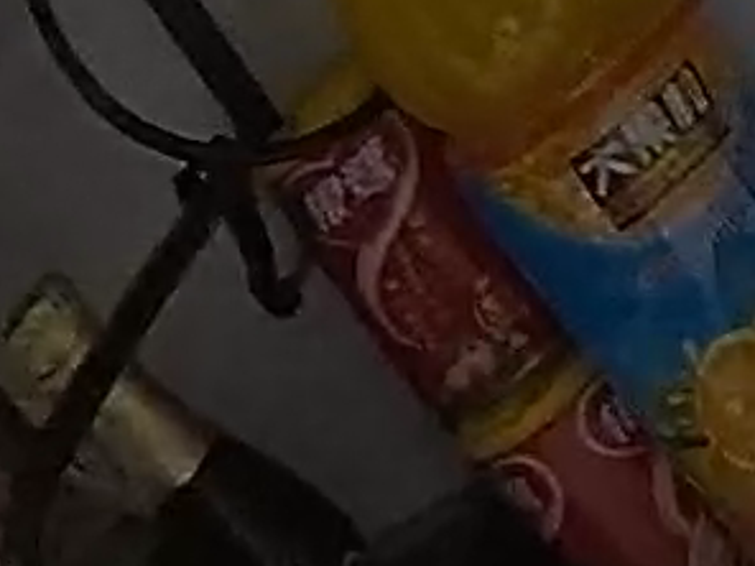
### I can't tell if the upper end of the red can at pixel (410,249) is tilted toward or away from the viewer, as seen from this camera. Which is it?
Toward

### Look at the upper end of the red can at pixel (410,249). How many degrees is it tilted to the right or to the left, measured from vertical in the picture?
31° left

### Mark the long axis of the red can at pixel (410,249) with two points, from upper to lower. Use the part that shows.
(314,85) and (512,411)

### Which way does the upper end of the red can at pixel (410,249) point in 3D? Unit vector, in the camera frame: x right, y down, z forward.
[-0.57, -0.79, -0.22]

